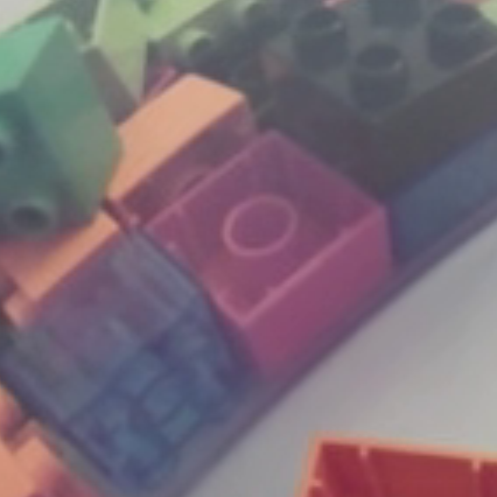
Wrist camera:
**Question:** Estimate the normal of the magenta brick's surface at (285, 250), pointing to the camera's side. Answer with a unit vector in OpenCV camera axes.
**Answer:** x=0.59, y=0.52, z=-0.62

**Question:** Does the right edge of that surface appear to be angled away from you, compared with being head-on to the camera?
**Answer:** yes

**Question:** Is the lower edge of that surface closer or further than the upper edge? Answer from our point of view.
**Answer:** further

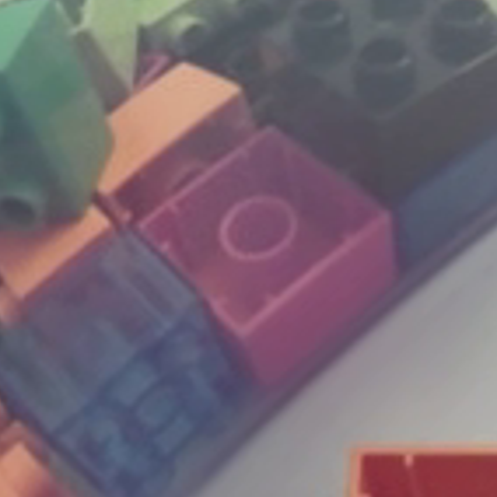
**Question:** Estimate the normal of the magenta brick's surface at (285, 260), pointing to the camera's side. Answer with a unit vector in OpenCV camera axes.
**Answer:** x=0.60, y=0.51, z=-0.62

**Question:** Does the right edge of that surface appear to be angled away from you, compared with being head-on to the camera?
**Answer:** yes

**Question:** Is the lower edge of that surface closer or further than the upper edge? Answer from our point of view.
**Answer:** further

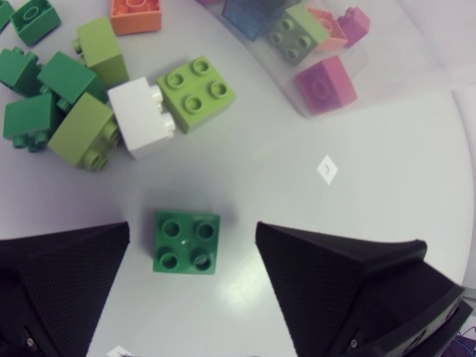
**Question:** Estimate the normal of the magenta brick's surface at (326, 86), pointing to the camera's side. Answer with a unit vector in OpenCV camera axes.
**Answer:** x=-0.74, y=0.65, z=-0.17

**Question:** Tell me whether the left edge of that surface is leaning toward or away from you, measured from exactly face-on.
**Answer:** away

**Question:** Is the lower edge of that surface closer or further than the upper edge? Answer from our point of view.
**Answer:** further

